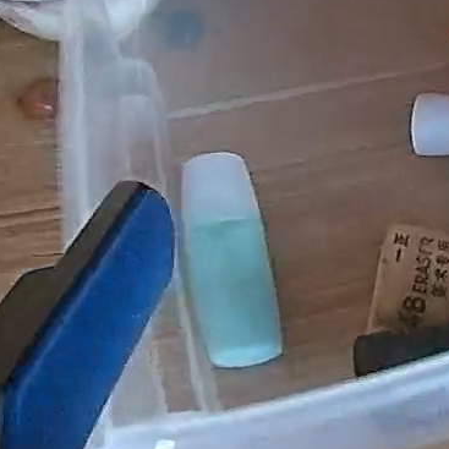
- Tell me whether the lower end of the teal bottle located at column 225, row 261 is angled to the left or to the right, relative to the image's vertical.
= Right.
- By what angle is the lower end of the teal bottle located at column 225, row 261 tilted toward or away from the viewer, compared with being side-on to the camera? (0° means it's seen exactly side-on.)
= 26 degrees toward.
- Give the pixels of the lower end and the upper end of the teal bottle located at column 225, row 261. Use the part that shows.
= column 248, row 368 and column 206, row 153
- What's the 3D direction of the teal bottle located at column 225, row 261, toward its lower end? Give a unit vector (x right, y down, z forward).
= (0.15, 0.87, -0.47)
